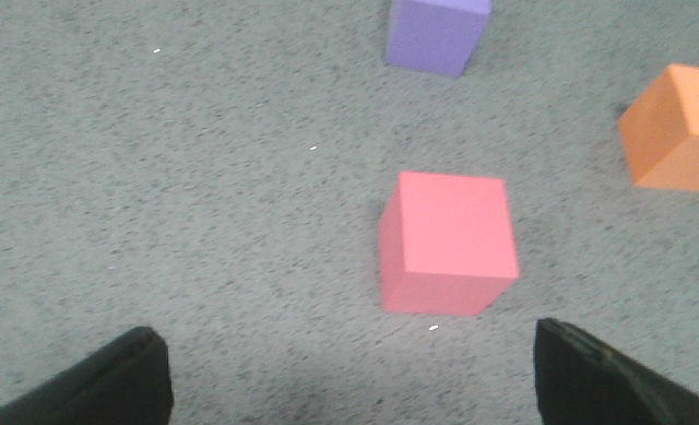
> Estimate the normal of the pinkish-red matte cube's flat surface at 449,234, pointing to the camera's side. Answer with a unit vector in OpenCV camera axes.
(0.15, -0.49, -0.86)
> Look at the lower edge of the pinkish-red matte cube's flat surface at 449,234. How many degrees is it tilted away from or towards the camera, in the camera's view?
29° towards
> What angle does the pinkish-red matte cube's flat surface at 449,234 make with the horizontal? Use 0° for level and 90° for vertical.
1°
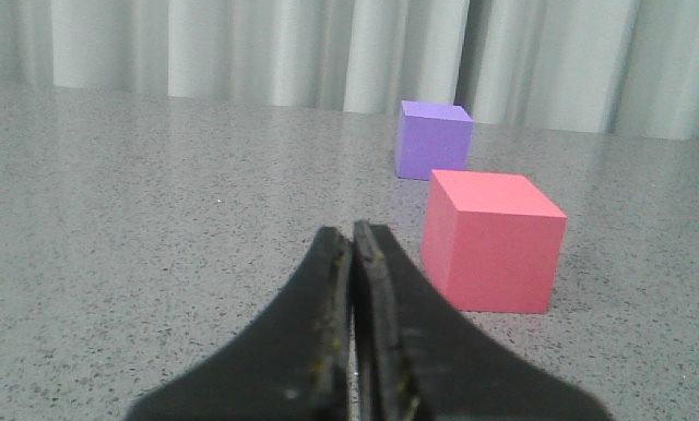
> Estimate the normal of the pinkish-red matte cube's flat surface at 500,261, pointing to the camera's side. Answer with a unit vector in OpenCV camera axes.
(0.04, 0.44, -0.90)
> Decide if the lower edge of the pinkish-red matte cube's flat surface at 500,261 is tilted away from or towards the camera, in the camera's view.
Away
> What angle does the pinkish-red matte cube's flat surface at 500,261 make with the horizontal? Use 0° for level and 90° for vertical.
89°
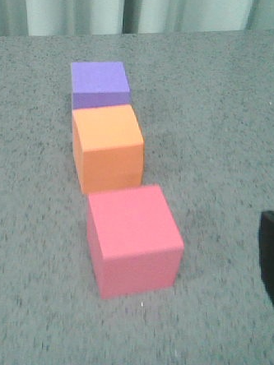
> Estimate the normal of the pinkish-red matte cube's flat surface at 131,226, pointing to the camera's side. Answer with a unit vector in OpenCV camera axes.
(0.10, -0.66, -0.74)
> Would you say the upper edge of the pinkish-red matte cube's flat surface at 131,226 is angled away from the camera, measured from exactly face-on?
Yes
